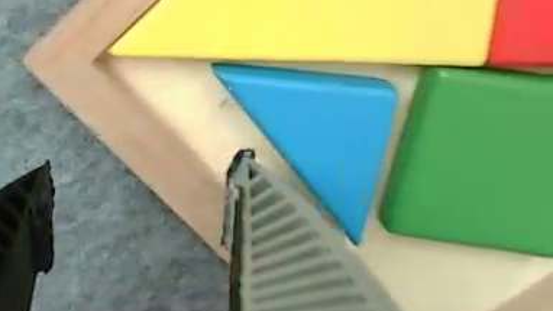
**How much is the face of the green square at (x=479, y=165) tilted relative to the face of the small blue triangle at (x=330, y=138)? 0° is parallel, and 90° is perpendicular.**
1°

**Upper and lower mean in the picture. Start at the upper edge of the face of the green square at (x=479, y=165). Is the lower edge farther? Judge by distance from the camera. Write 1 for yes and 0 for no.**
1

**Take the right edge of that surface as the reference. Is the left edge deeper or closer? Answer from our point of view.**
closer

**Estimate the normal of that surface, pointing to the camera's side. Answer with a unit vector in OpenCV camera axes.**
x=0.15, y=0.39, z=-0.91

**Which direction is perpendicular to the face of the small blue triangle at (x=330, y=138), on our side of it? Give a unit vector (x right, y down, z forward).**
x=0.16, y=0.39, z=-0.91

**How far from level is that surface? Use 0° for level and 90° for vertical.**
1°

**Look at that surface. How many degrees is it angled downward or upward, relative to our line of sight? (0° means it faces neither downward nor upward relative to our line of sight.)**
downward by 22°

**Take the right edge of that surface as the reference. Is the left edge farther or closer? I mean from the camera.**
closer

